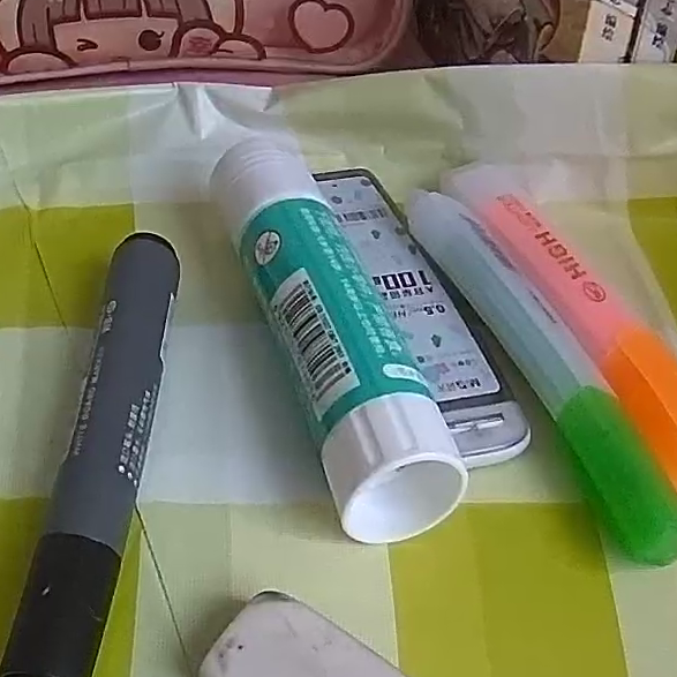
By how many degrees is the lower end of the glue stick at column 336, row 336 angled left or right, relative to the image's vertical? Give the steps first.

Ends: lower column 413, row 537; upper column 239, row 144
Result: Right by 24 degrees.

